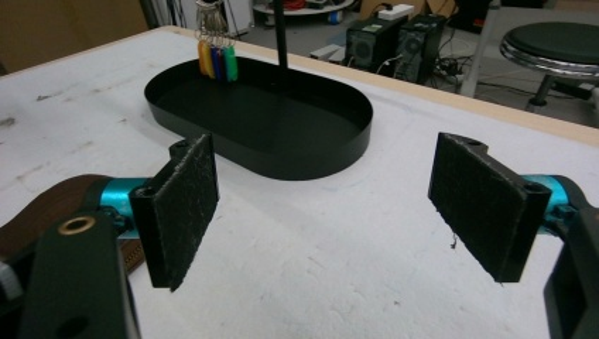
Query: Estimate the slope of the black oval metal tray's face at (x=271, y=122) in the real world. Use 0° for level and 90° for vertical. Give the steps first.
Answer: Normal (right, down, forward): x=-0.05, y=-0.74, z=-0.67
Up: x=-0.05, y=-0.75, z=-0.66
Result: 1 deg
